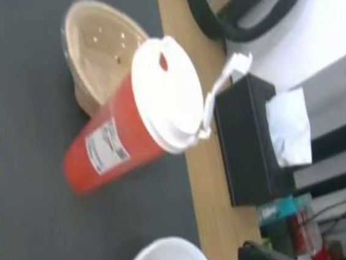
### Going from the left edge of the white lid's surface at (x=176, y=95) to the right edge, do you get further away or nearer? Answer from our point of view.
further away

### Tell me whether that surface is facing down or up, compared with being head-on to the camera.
up

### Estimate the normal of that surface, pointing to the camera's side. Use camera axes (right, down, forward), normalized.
[0.68, -0.35, -0.65]

